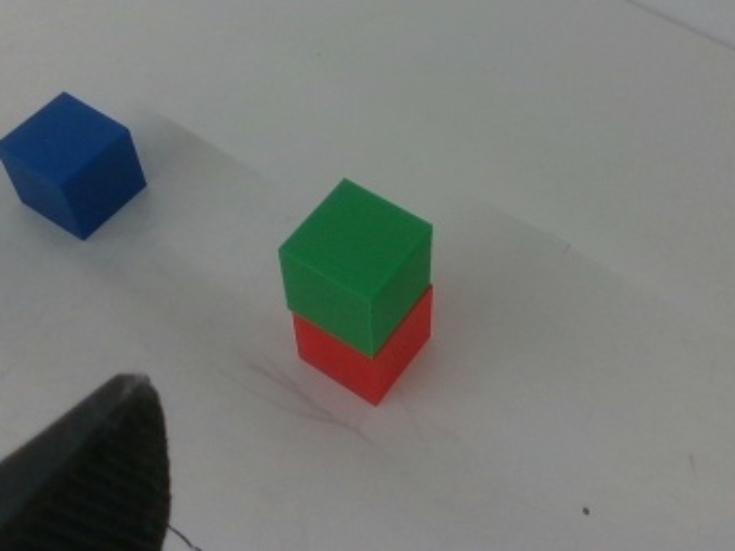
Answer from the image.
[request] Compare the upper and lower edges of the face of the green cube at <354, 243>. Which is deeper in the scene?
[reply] The upper edge.
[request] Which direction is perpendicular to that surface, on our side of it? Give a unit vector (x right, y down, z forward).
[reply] (-0.03, -0.50, -0.86)
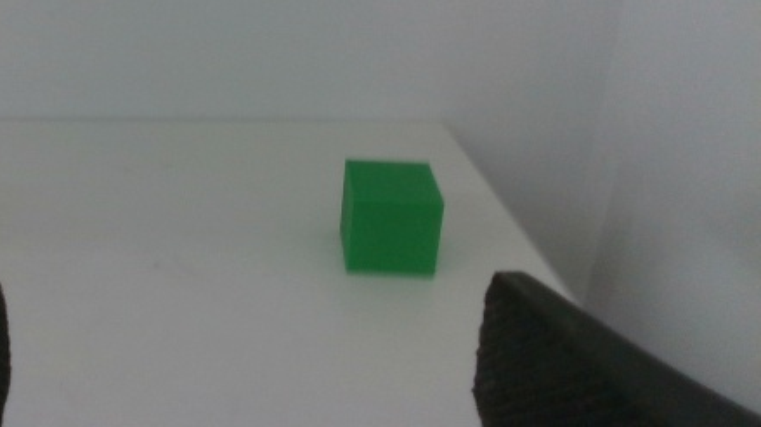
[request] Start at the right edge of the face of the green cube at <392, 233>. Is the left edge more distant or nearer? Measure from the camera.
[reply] Nearer.
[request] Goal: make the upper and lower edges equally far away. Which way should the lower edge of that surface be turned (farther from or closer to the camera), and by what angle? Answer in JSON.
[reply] {"turn": "closer", "degrees": 35}
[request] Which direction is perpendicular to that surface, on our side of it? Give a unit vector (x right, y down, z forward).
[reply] (0.13, 0.55, -0.82)
